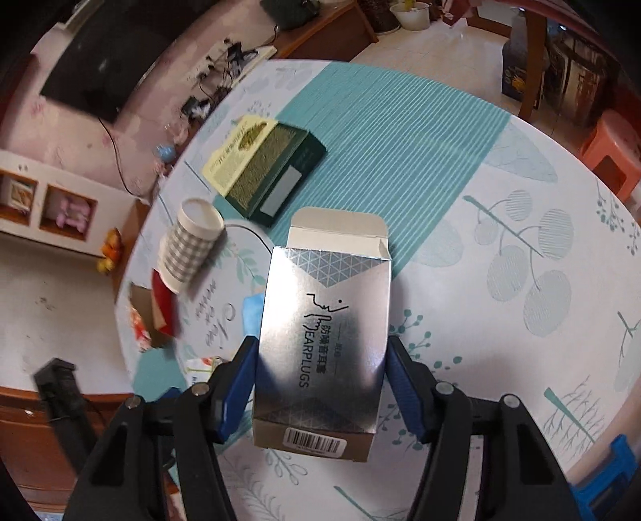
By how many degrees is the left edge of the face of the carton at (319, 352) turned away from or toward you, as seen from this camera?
away by 3°
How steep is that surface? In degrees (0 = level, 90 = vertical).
26°
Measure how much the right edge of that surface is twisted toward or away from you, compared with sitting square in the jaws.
toward by 3°
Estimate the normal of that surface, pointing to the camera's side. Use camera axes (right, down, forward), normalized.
(-0.05, -0.30, -0.95)
